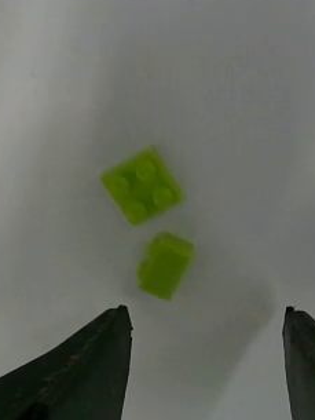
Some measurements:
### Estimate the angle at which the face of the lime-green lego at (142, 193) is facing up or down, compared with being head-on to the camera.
22 deg down

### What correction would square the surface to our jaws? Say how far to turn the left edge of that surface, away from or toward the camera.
turn it 1 deg away from the camera

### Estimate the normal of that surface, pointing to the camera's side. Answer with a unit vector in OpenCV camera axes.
x=-0.10, y=0.40, z=-0.91

